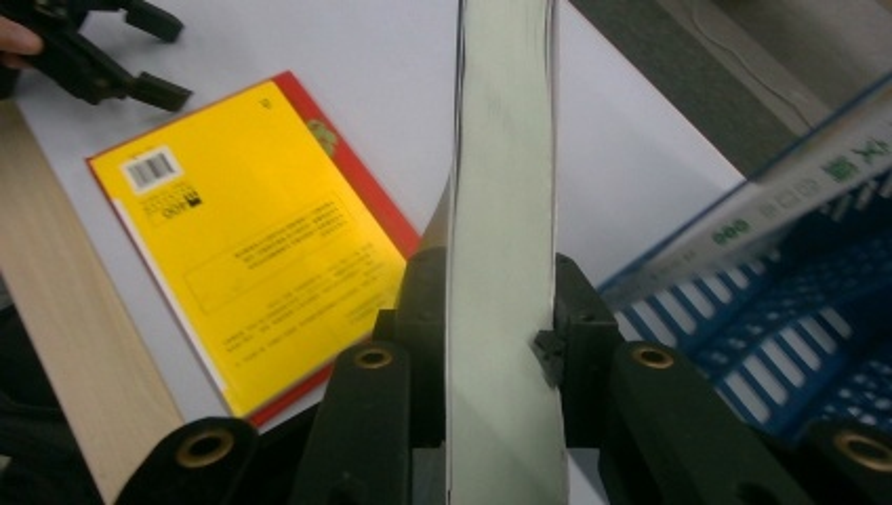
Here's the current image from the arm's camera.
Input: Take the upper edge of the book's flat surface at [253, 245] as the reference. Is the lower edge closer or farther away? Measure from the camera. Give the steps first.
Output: Normal (right, down, forward): x=0.11, y=-0.37, z=-0.92
Result: closer
